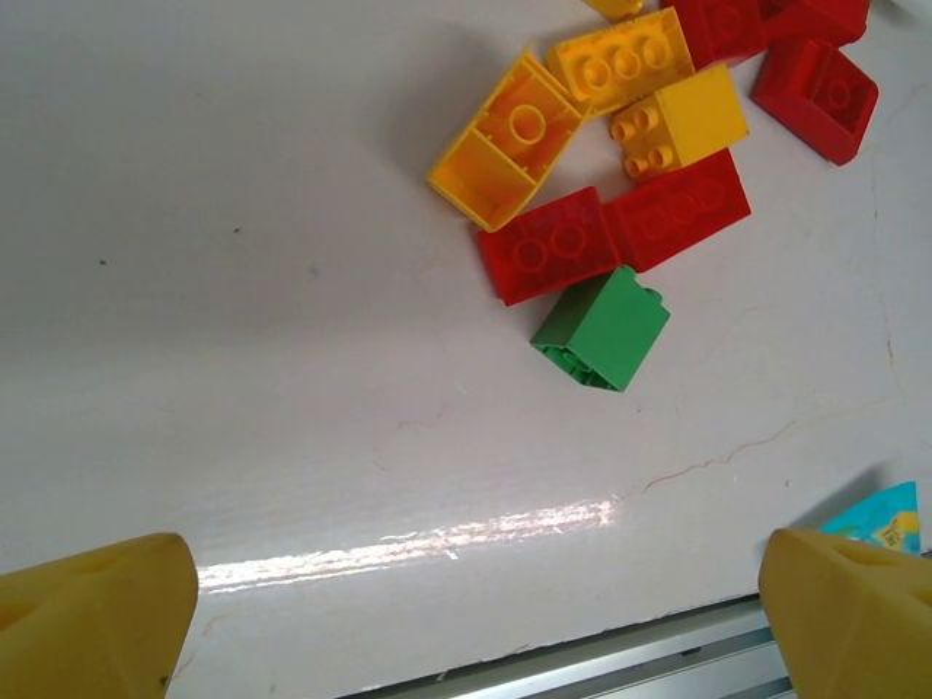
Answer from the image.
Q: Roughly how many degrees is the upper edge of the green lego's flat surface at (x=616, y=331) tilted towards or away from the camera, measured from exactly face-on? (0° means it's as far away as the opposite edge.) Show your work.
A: Normal (right, down, forward): (0.34, 0.03, -0.94)
Result: 0°
